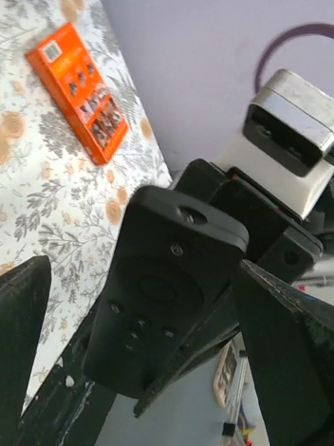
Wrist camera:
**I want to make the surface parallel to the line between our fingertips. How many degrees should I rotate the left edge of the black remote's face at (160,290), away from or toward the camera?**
Turn it 15 degrees toward the camera.

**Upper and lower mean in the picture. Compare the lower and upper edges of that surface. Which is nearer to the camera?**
Upper.

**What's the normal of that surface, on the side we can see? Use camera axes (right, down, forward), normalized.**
[-0.23, 0.66, -0.72]

